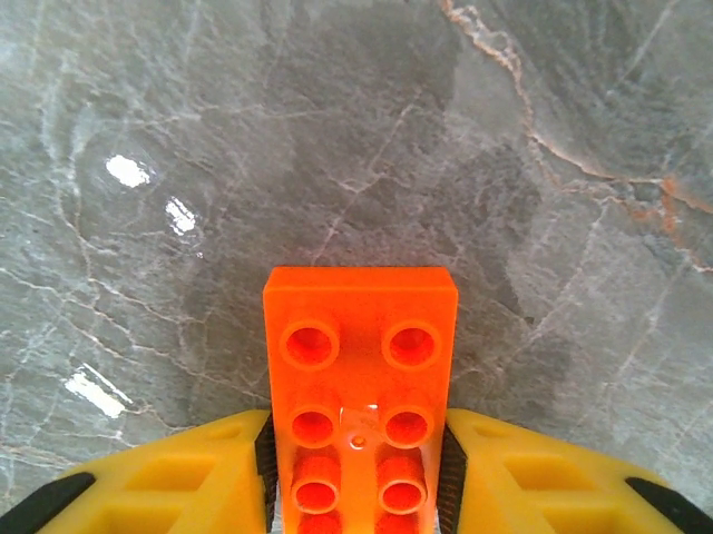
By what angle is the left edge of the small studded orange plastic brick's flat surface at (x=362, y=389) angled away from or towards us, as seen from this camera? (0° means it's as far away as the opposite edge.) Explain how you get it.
Normal (right, down, forward): x=-0.01, y=0.35, z=-0.94
Result: 0°

